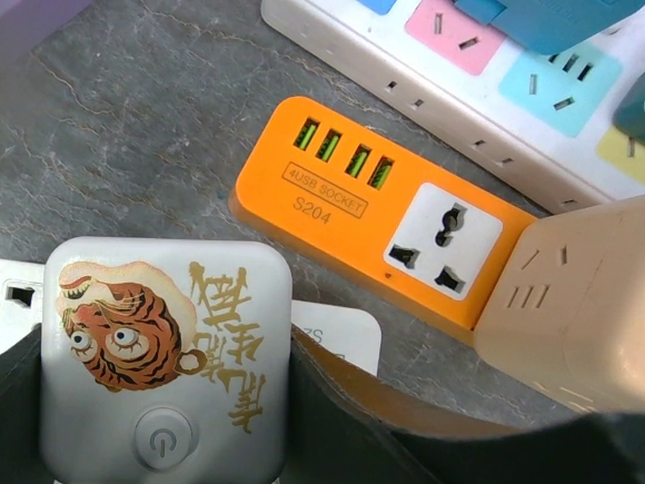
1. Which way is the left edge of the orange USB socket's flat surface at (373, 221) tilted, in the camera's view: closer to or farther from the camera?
Closer to the camera.
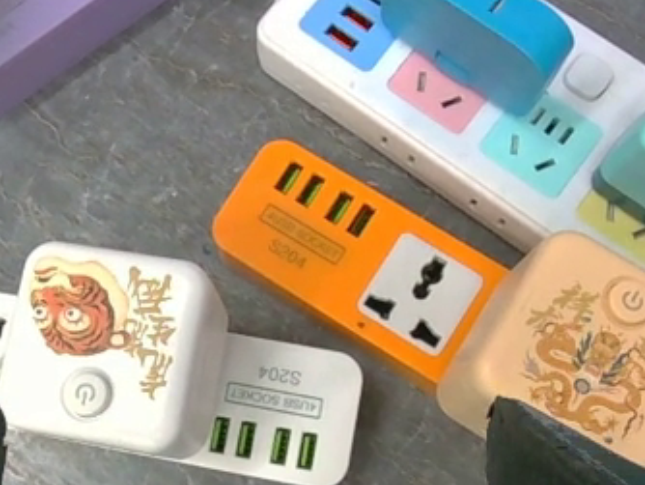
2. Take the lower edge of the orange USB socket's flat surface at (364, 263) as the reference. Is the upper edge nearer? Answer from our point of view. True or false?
False.
